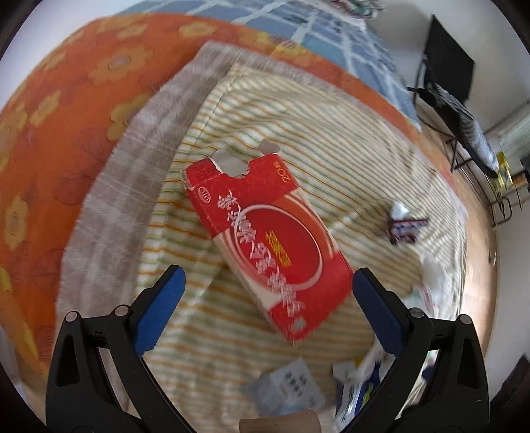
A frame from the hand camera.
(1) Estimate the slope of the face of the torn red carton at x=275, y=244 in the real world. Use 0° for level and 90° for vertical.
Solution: 2°
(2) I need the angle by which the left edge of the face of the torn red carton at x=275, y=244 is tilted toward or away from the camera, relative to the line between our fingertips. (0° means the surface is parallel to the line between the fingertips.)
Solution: toward by 17°
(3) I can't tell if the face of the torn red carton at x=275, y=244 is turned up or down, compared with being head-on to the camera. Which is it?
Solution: up
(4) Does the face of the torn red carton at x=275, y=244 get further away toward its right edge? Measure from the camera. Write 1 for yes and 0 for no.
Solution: 1
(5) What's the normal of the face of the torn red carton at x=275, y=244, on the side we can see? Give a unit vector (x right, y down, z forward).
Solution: (0.30, -0.27, -0.92)
